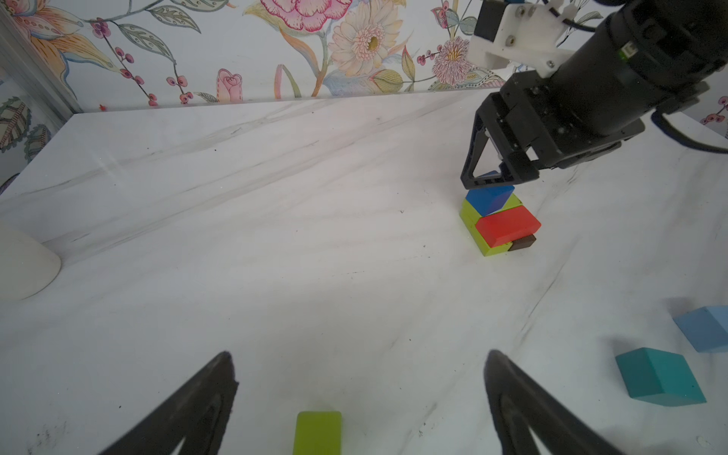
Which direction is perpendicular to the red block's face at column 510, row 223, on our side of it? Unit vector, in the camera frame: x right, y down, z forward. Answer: x=0.02, y=-0.60, z=-0.80
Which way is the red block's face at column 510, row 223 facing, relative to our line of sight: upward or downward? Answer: up
